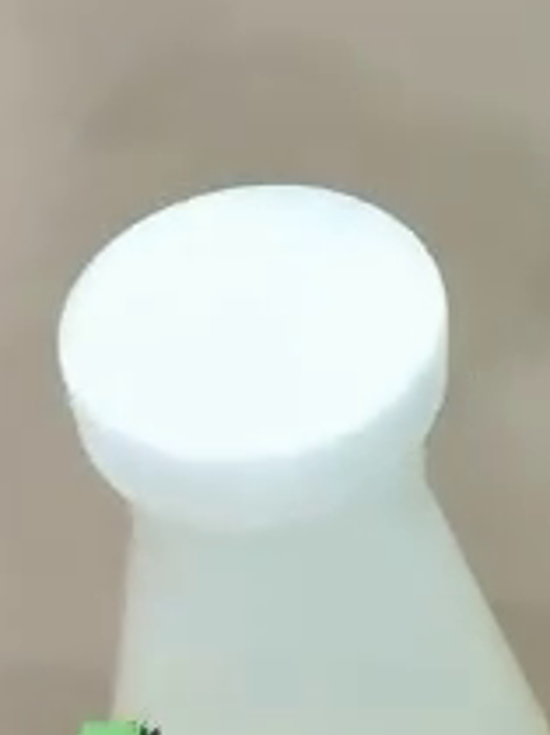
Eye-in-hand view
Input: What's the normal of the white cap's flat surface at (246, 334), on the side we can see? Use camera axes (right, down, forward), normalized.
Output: [-0.12, -0.64, -0.76]
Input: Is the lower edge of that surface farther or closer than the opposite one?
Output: closer
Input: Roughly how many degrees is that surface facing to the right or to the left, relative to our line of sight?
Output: 10° left
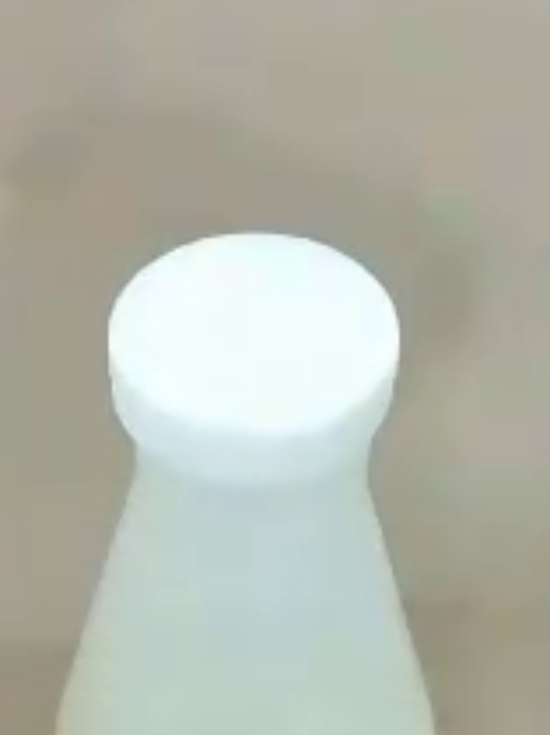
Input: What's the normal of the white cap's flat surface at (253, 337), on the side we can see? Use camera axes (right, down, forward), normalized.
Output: [0.01, -0.66, -0.75]
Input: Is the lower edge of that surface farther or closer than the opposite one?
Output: closer
